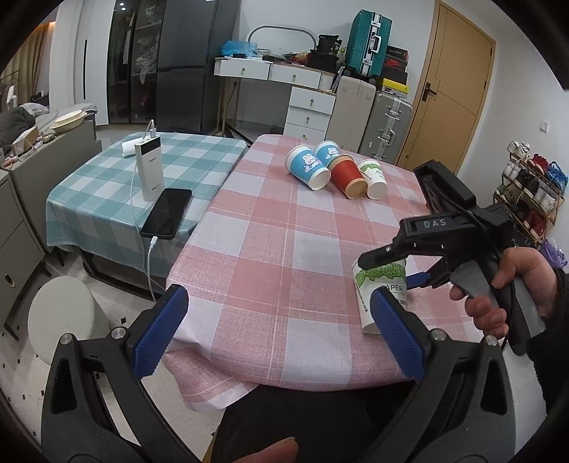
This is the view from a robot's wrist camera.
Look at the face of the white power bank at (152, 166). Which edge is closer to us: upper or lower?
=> The upper edge.
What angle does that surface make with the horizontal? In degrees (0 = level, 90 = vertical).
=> 88°.
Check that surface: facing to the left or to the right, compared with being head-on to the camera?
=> To the right.
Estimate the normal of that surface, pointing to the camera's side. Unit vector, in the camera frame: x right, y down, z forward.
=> x=0.94, y=0.31, z=-0.13
